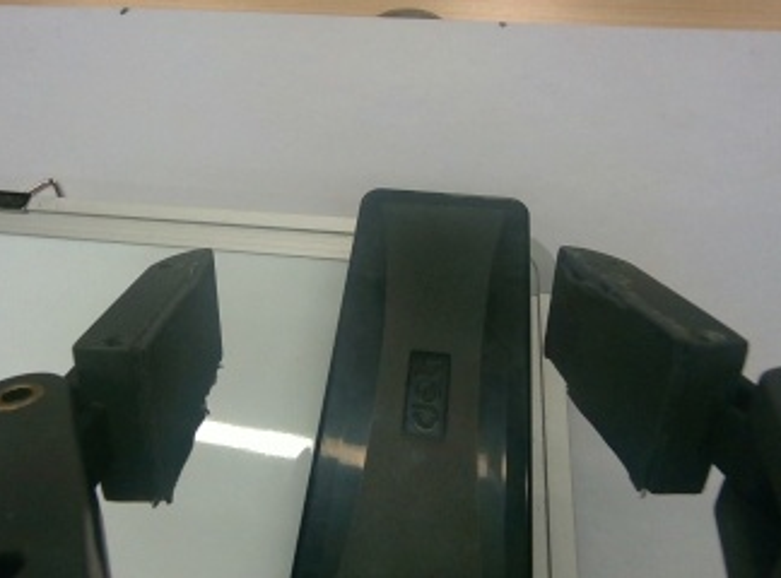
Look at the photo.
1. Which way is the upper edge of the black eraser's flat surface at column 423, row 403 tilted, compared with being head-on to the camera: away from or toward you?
away from me
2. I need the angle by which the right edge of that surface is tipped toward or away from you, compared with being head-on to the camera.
4° away from me
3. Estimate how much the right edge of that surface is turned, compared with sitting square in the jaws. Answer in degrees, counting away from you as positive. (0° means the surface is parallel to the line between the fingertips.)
-4
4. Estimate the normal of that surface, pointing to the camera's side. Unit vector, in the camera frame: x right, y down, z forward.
(0.02, -0.51, -0.86)
